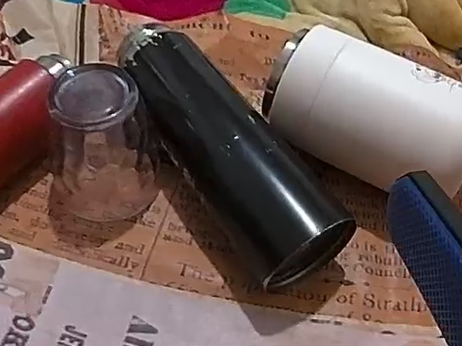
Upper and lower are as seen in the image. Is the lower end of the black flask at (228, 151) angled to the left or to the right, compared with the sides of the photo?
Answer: right
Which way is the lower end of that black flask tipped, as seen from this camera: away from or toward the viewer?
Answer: toward
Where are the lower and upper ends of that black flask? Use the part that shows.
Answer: (320, 269) and (136, 31)
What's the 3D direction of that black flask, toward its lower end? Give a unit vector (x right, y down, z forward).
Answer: x=0.52, y=0.70, z=-0.48
